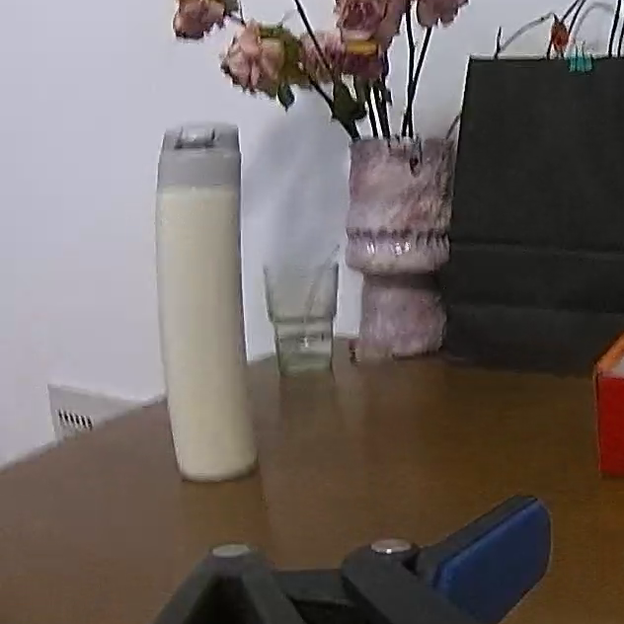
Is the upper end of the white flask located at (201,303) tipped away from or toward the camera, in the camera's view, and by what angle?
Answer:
9° toward the camera
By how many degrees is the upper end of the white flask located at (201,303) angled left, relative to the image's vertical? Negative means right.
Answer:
4
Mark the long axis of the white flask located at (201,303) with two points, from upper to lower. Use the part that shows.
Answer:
(200,124) and (223,480)
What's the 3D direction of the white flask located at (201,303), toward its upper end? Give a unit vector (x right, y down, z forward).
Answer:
(-0.06, -0.98, -0.17)
